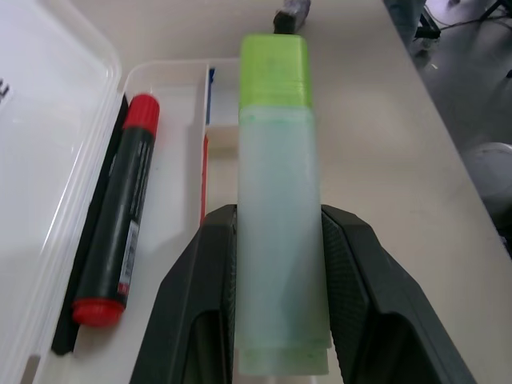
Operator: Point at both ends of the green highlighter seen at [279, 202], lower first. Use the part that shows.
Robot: [282, 375] and [276, 34]
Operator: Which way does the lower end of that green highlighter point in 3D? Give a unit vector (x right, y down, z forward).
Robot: [-0.01, 0.93, -0.36]
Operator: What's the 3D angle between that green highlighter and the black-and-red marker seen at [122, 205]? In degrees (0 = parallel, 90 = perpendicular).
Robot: 17 degrees
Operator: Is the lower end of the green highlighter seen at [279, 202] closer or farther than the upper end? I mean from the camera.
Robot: Closer
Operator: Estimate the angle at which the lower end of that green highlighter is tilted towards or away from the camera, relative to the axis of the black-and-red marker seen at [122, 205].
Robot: 16 degrees away
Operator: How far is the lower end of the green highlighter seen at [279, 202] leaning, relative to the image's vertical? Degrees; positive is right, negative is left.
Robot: 1
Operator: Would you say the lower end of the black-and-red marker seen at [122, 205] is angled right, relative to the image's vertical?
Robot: No
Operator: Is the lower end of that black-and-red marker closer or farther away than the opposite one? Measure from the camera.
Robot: Closer
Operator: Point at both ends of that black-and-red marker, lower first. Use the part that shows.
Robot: [97, 326] and [146, 94]
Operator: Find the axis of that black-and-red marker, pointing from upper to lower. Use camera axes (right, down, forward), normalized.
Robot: [0.08, 0.79, -0.61]
